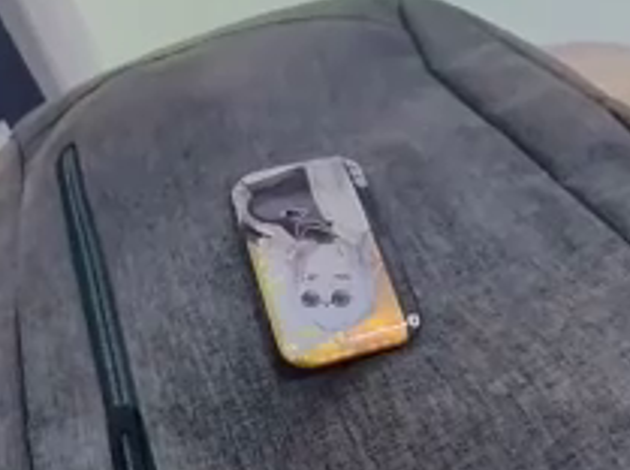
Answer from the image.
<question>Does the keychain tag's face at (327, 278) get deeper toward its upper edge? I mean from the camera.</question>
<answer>Yes.</answer>
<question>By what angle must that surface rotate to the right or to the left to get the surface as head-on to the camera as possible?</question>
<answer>Turn it 2 degrees left.</answer>
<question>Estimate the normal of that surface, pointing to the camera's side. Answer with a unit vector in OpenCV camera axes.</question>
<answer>x=0.01, y=-0.54, z=-0.84</answer>
